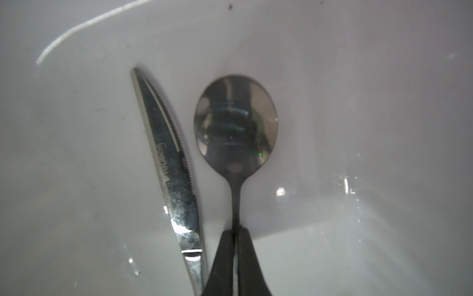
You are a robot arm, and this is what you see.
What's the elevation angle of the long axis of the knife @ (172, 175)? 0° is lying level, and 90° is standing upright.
2 degrees
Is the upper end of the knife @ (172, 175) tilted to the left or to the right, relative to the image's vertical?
Left
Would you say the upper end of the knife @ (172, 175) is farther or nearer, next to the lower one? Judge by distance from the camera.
Nearer
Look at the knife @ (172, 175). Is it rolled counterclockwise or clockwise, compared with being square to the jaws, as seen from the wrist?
CCW
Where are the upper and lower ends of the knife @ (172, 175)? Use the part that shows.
(144, 66) and (203, 292)
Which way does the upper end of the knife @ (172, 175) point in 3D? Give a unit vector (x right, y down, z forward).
(-0.14, -0.94, -0.32)
